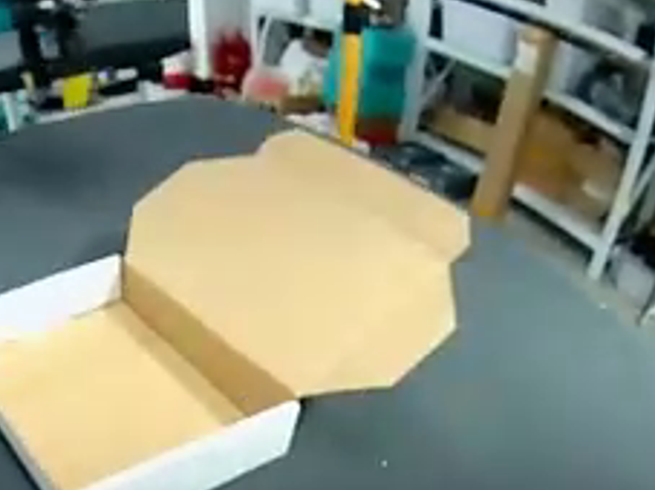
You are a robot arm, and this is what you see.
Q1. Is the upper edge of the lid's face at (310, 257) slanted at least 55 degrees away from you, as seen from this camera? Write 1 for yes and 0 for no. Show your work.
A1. Normal (right, down, forward): x=-0.16, y=-0.69, z=-0.71
Result: 0

